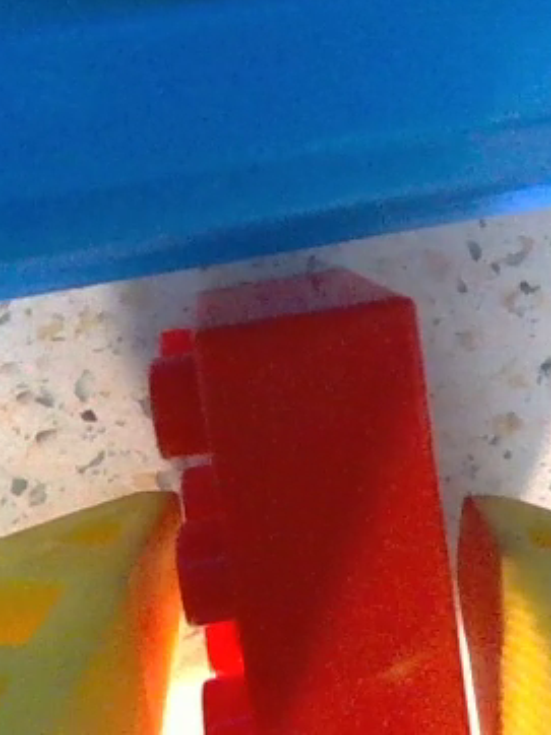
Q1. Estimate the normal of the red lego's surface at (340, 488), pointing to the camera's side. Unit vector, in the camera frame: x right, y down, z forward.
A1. [0.00, 0.25, -0.97]

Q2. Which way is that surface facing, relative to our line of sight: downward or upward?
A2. Downward

